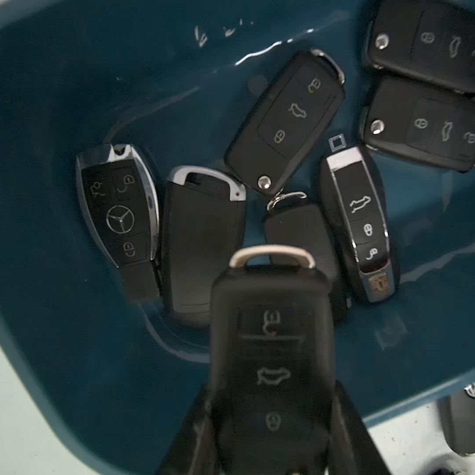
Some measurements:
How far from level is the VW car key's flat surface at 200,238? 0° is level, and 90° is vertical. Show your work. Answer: Normal (right, down, forward): [-0.01, 0.10, -1.00]
Up: [-0.02, 0.23, -0.97]
Result: 8 deg.
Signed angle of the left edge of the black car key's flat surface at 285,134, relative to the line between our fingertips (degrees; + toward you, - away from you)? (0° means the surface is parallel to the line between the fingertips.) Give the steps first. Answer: Normal (right, down, forward): [-0.02, 0.18, -0.98]
Line between the fingertips: [1.00, 0.00, -0.09]
Result: 4
